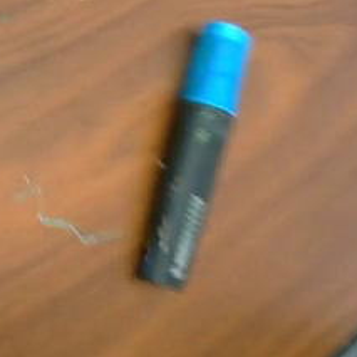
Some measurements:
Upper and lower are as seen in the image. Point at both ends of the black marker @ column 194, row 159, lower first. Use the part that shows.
column 160, row 284 and column 231, row 23

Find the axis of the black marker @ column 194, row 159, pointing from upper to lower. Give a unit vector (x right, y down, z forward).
x=-0.24, y=0.97, z=-0.10

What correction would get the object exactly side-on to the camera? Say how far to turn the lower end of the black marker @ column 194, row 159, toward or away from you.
turn it away from me by 8°

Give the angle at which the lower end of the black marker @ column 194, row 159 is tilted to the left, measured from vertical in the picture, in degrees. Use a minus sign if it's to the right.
15

